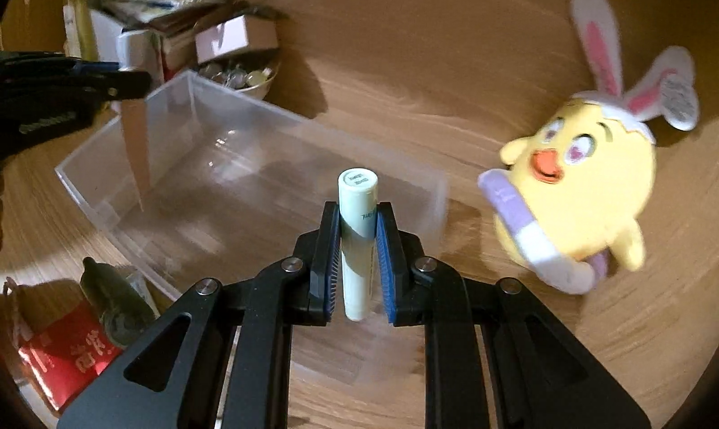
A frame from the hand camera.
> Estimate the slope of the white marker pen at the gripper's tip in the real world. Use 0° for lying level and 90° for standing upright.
68 degrees.
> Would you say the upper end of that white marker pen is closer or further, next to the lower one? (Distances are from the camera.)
Closer.
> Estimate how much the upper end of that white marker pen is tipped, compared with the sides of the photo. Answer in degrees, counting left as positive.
0
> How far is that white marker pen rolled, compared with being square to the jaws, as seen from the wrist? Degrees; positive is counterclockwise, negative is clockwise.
1
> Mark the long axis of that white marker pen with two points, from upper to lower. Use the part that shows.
(358, 168) and (358, 320)
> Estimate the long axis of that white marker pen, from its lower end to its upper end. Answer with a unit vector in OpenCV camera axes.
x=0.00, y=-0.80, z=-0.60
